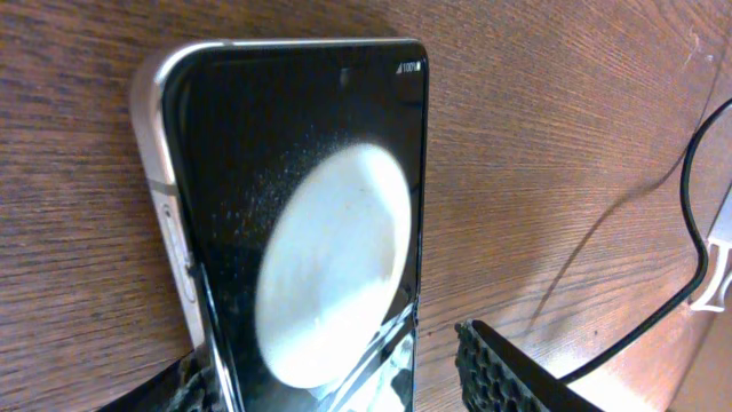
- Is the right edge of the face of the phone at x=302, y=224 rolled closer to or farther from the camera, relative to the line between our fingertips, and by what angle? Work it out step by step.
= Normal (right, down, forward): (0.63, 0.27, -0.73)
Line between the fingertips: (1.00, 0.01, 0.00)
Result: 39° farther from the camera
